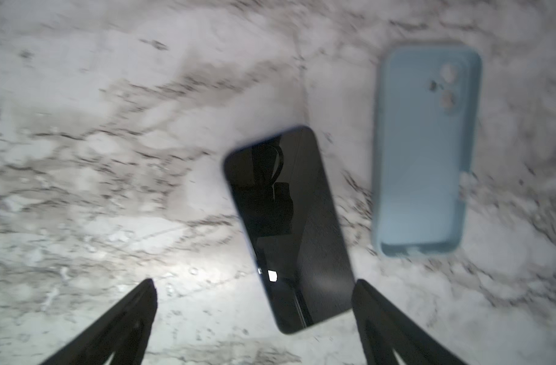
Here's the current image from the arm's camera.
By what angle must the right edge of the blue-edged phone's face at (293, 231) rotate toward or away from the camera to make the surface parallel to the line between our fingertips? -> Turn it 5° toward the camera
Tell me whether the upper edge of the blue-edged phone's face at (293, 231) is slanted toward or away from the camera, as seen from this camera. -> Toward
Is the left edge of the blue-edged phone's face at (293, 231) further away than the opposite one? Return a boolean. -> False
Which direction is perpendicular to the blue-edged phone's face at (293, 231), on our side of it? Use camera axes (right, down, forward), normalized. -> [0.19, 0.17, -0.97]
